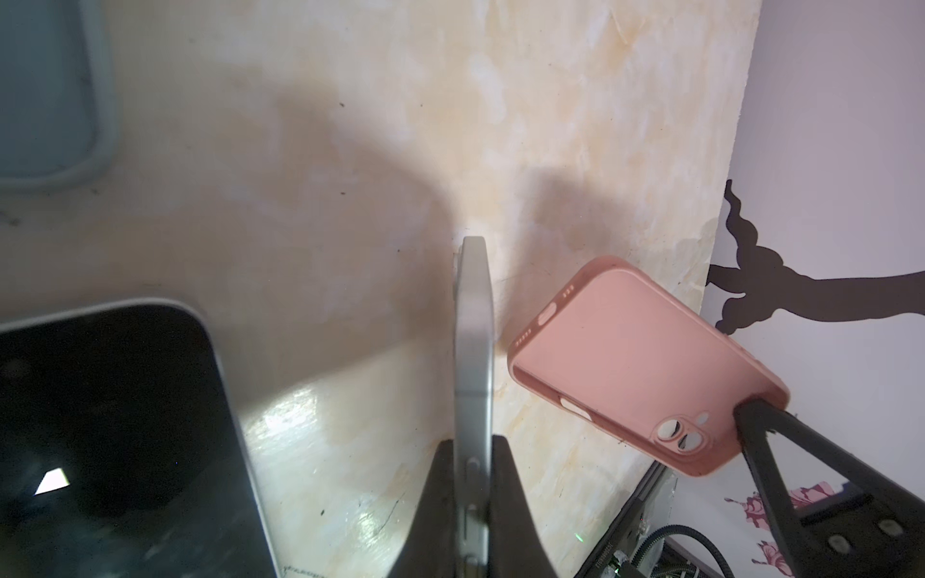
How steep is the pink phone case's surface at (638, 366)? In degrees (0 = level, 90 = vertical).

42 deg

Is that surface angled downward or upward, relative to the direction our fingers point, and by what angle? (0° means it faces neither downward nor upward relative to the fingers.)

Down by 5 deg

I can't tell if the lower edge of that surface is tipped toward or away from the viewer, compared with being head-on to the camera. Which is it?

Away

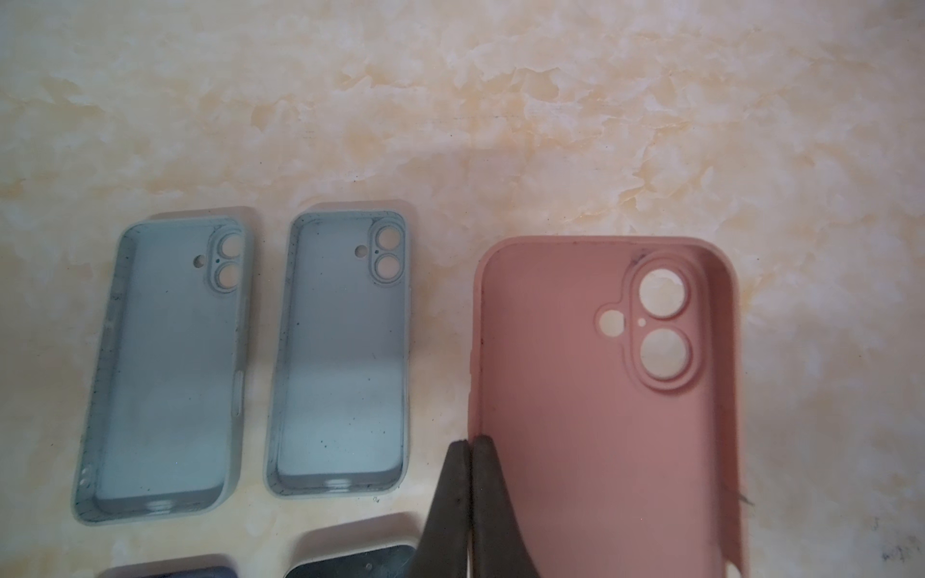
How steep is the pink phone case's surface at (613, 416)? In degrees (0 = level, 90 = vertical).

13 deg

